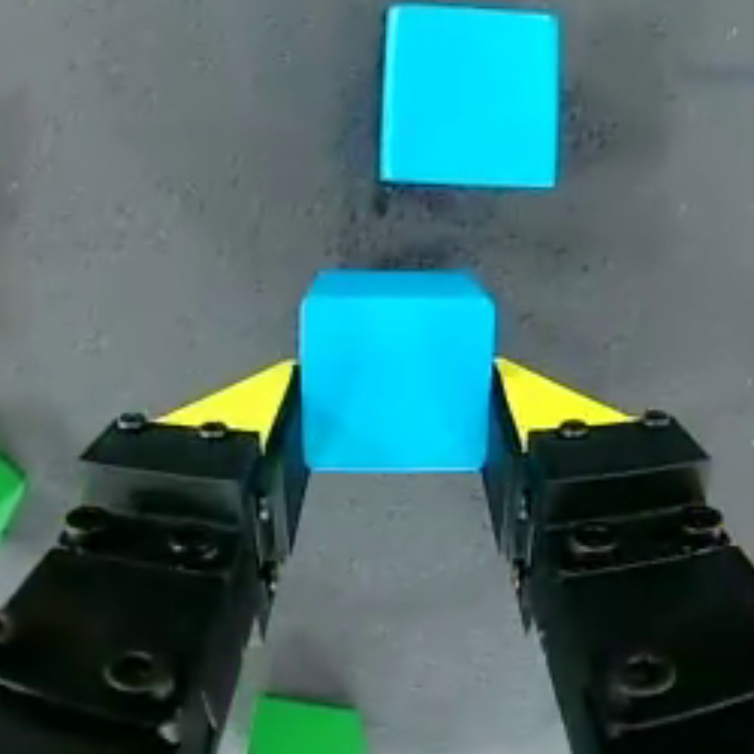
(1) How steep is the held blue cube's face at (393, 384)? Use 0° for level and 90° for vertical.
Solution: 4 deg
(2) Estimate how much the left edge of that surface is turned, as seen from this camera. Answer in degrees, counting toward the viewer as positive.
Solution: -2
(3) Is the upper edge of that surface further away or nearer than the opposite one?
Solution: nearer
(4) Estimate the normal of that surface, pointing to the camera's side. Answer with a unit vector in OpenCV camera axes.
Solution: (-0.06, 0.34, -0.94)
